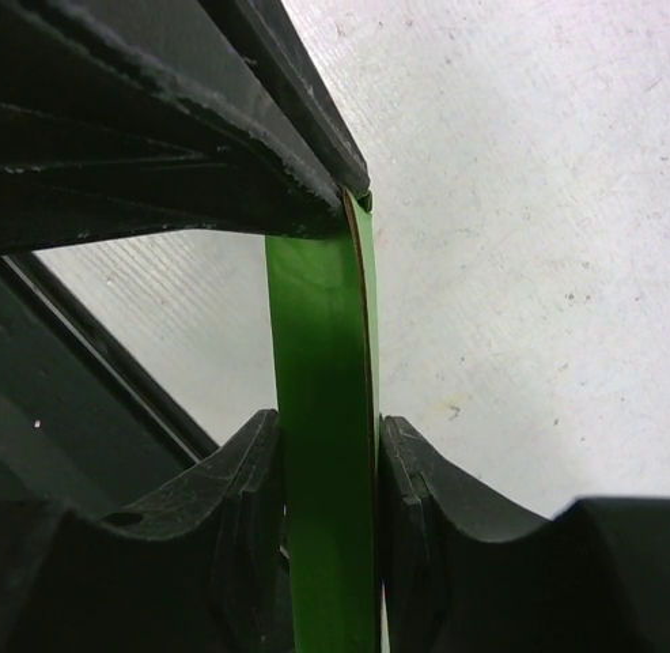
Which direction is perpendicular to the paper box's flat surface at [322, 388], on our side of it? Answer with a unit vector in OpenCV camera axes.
[-0.26, 0.20, -0.94]
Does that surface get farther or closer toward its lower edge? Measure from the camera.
farther
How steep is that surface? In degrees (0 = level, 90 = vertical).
24°
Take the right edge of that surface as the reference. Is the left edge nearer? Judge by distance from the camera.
no
